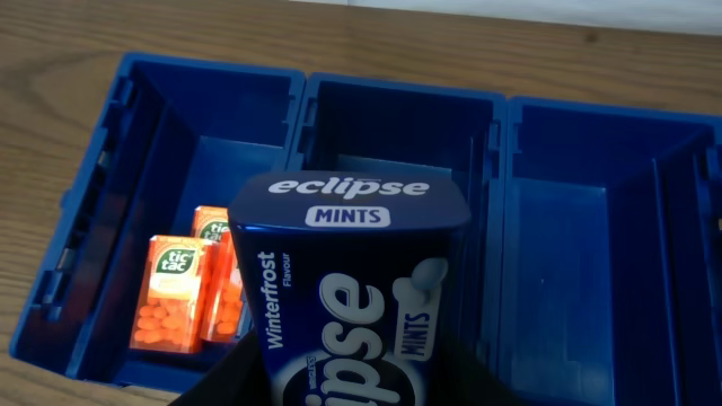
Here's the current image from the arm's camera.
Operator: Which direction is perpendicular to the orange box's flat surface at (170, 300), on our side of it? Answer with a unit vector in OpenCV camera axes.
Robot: x=-0.01, y=-0.25, z=-0.97
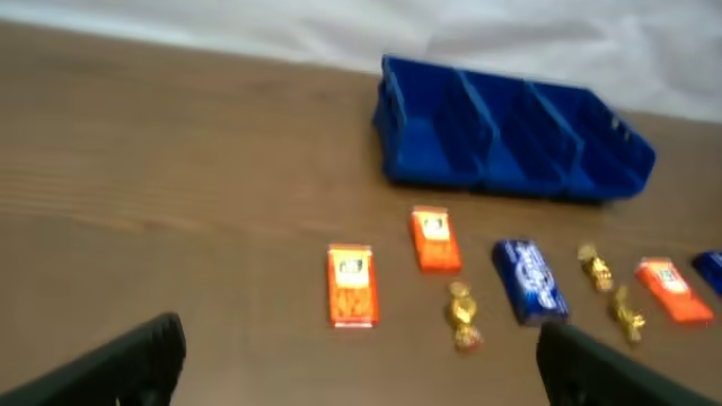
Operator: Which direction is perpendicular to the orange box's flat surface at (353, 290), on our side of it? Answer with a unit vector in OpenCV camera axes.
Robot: x=0.20, y=-0.69, z=-0.70
